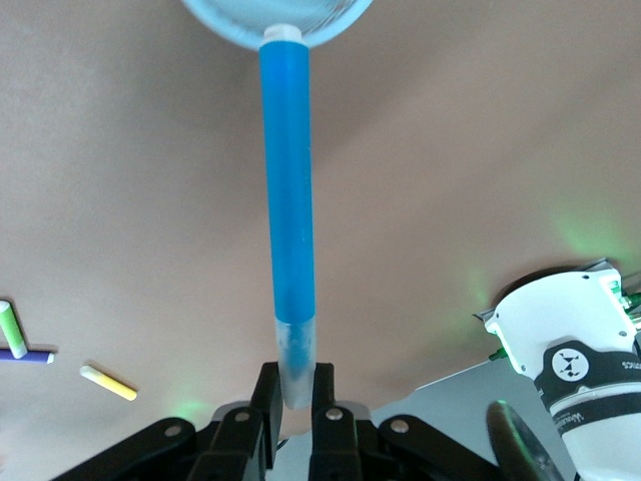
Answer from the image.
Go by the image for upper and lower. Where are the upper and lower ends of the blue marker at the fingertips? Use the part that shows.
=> (282, 25) and (299, 408)
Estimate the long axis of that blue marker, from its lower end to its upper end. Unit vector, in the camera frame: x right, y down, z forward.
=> [-0.02, -0.97, -0.26]
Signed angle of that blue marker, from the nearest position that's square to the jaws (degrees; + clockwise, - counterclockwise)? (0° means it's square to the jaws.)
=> -1
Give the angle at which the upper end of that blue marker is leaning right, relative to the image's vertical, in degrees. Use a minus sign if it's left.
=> -3
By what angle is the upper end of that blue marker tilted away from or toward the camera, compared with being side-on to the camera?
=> 15° toward
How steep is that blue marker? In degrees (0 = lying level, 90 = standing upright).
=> 34°
